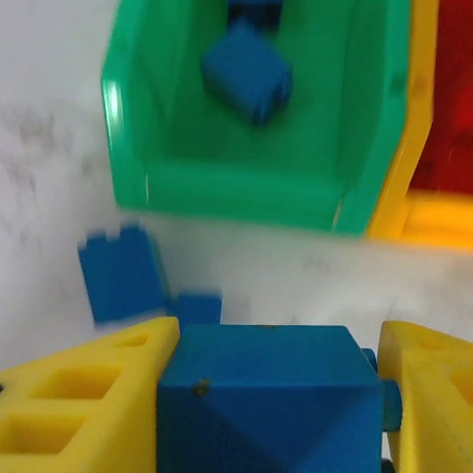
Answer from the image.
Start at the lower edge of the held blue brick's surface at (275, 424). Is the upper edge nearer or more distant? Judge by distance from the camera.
Nearer
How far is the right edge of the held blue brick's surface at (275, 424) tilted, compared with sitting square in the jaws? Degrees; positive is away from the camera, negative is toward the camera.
2
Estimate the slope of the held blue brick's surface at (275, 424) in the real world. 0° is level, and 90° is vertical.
19°
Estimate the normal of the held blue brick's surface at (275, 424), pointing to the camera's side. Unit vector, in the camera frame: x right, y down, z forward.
x=-0.07, y=0.20, z=-0.98
